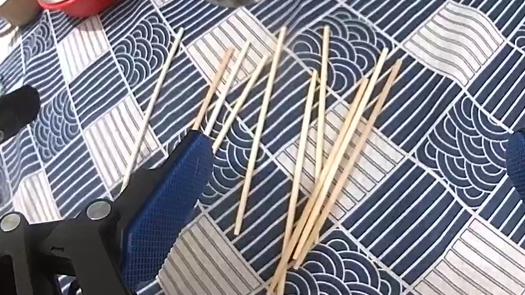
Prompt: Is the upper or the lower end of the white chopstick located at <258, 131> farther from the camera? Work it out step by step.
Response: Ends: upper <285, 26>; lower <236, 235>
Axis, lower to upper (right, down, forward): [0.22, -0.95, 0.22]
Result: Upper.

